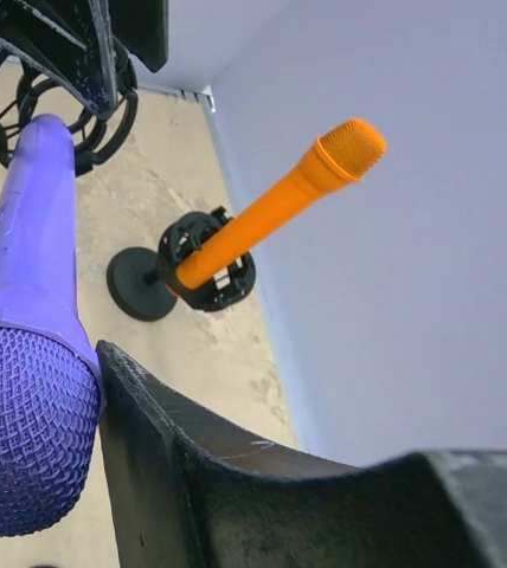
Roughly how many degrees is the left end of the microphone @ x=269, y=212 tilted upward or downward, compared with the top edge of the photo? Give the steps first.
Ends: left x=180, y=281; right x=375, y=130
Result: Down by 38°
